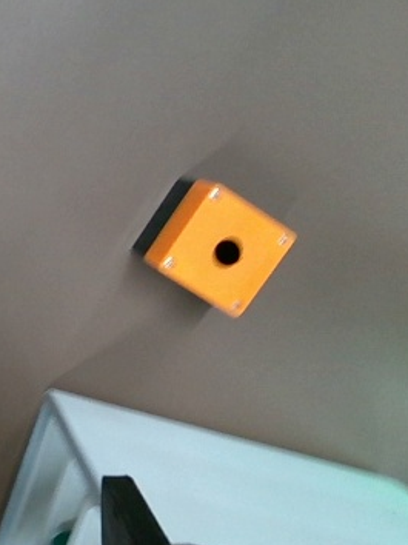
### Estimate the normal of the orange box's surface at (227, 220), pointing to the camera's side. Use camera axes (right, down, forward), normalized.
(0.43, 0.24, -0.87)

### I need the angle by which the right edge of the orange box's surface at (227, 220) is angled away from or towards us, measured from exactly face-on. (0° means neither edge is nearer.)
away from us by 28 deg

